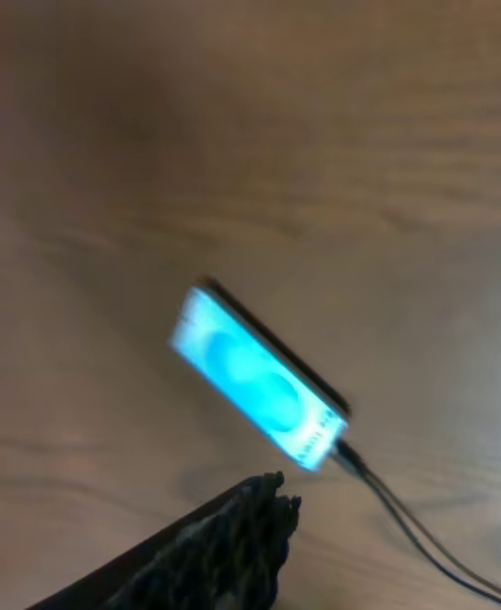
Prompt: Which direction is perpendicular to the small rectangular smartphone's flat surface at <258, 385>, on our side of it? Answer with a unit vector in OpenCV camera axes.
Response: (-0.71, 0.31, -0.63)

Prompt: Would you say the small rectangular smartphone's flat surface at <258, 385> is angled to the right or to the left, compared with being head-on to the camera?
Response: Left

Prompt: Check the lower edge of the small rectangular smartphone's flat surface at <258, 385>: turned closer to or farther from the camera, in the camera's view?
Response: Farther

